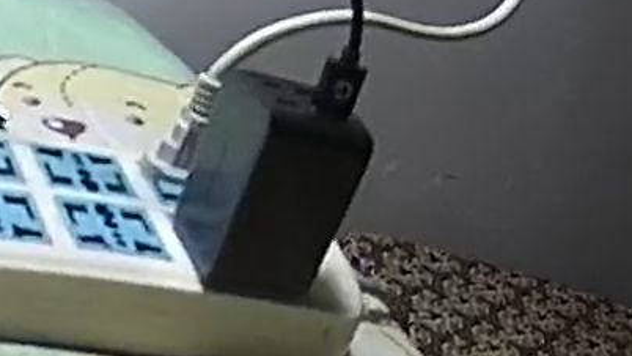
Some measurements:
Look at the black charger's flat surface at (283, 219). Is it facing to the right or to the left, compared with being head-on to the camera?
Right
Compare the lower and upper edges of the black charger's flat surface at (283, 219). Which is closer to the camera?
Upper
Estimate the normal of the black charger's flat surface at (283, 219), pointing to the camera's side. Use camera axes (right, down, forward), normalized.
[0.33, 0.52, -0.79]
